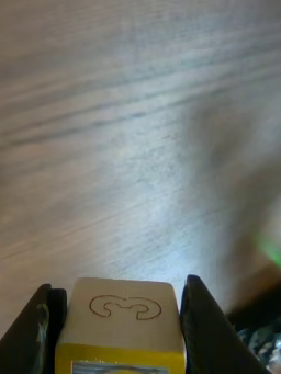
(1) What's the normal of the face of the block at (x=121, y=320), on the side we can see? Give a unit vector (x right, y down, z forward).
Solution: [0.07, -0.93, -0.37]
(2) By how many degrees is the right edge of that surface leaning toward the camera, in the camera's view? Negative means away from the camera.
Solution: -5
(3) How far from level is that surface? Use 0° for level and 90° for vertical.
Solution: 77°
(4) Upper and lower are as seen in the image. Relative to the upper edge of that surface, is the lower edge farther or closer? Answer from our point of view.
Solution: Closer
